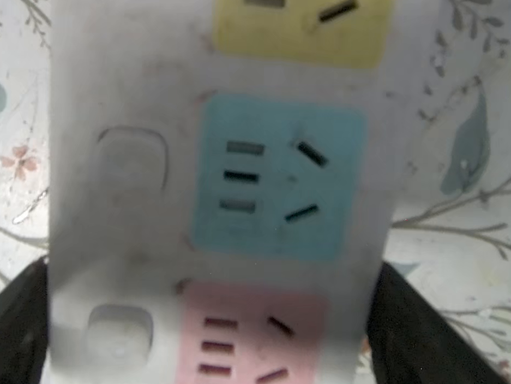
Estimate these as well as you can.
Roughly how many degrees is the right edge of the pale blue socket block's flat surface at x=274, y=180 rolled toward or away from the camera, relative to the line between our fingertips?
1 degree away.

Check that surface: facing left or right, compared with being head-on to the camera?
Right.

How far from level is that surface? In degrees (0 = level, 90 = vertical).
2 degrees.

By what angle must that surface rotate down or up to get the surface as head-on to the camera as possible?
Turn it 29 degrees up.

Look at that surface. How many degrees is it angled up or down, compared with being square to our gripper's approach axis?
13 degrees up.

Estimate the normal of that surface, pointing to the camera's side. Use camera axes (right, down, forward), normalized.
x=0.14, y=0.50, z=-0.85

